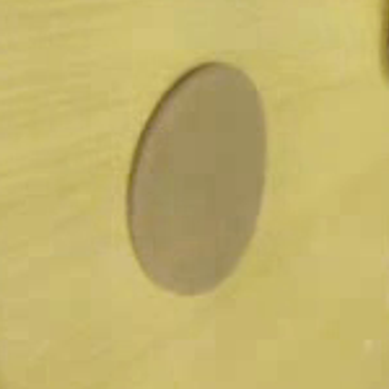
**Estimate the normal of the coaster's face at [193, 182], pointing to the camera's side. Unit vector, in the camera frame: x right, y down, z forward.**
[0.82, 0.22, -0.53]

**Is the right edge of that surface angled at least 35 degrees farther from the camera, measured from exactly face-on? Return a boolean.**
true

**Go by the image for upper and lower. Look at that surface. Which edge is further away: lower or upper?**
lower

